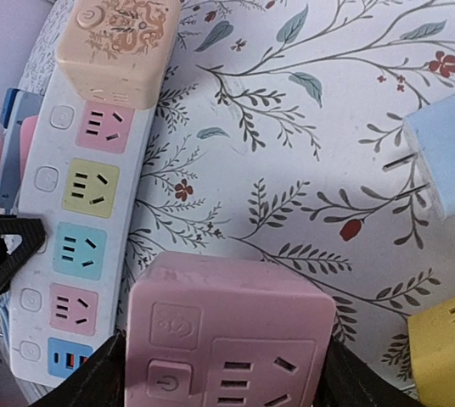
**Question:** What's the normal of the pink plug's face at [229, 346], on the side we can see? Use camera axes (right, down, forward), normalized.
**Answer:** x=0.10, y=-0.04, z=-0.99

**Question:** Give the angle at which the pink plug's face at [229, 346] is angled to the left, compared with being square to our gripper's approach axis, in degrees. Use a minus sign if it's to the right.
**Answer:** -5

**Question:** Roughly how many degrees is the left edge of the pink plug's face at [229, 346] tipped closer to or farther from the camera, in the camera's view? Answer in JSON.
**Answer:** {"direction": "closer", "degrees": 7}

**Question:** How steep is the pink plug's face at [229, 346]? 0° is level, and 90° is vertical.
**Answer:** 39°

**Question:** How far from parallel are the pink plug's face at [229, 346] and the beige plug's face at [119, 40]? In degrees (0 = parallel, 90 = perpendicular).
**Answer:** 12°

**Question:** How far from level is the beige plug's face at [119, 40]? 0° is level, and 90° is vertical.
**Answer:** 50°

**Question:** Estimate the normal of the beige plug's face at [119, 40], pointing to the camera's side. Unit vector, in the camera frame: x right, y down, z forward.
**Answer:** x=0.25, y=0.11, z=-0.96

